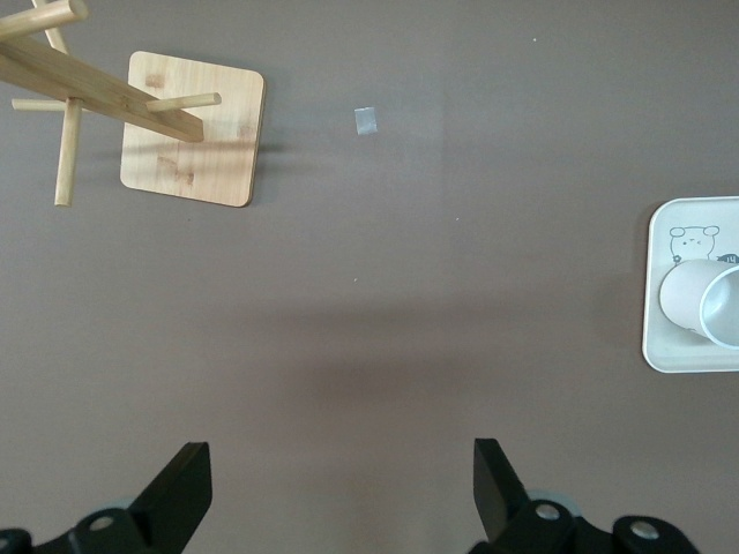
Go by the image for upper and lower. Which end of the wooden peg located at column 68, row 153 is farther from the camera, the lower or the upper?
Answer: The upper end.
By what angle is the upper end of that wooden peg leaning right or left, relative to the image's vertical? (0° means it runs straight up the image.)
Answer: 6° right.
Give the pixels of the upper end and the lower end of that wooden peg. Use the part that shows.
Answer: column 74, row 97 and column 62, row 206
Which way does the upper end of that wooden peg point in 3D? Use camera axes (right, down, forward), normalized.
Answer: (0.02, -0.99, 0.14)
